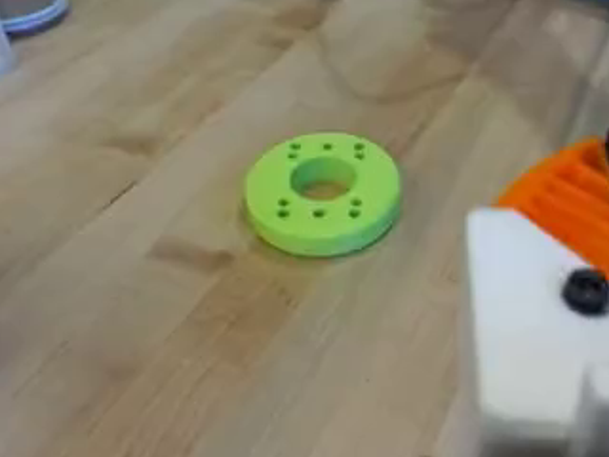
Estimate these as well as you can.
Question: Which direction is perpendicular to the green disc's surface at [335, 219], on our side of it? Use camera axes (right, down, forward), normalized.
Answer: [-0.10, -0.67, -0.73]

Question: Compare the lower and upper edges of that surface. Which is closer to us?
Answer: lower

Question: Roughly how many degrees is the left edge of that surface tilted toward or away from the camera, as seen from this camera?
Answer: away by 5 degrees

